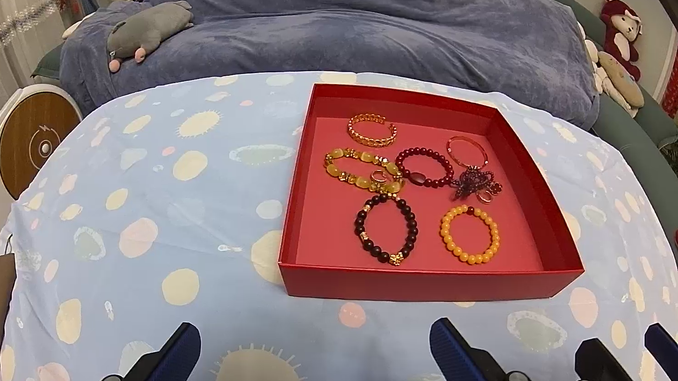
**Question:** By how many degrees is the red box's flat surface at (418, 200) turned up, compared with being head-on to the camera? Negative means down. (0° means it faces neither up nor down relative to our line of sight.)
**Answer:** 43

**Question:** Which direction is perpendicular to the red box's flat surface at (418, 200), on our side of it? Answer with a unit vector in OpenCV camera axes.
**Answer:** x=0.04, y=-0.69, z=-0.72

